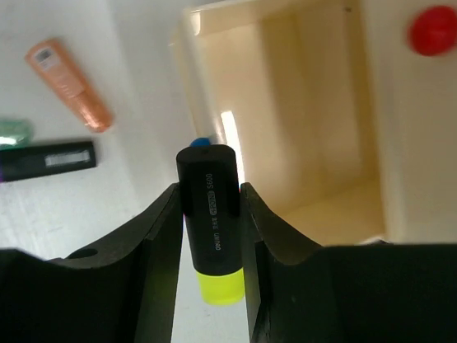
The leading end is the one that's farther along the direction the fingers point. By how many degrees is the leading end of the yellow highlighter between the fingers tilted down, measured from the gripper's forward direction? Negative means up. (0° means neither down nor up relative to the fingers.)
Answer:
-59
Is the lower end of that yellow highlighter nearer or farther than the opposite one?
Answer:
farther
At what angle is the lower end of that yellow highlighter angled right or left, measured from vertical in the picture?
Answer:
5 deg right
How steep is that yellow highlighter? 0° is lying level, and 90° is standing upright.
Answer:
8 deg
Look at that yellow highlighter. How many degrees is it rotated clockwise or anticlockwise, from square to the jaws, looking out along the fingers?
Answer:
4 deg anticlockwise
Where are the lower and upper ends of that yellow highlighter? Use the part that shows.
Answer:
(221, 305) and (206, 145)
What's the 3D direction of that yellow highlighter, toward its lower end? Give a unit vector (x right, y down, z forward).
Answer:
x=0.06, y=0.92, z=0.39
